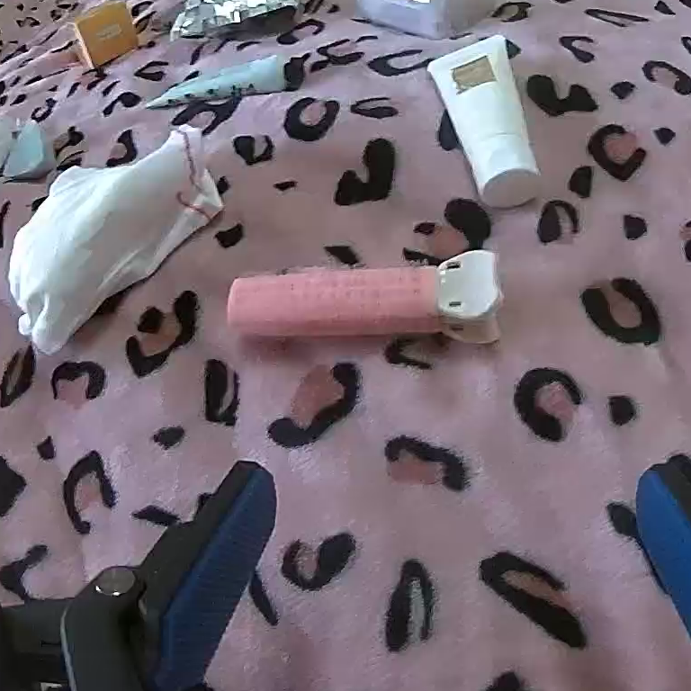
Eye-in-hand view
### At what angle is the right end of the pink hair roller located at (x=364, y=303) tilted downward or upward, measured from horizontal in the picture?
upward by 1 deg

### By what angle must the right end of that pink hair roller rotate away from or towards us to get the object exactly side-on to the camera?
turn it away from us by 11 deg

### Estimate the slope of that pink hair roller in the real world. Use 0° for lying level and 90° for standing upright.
2 deg

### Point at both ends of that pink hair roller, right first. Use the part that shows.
(x=501, y=300) and (x=226, y=306)

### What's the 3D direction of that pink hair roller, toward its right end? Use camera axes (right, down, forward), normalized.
(0.98, -0.01, -0.21)

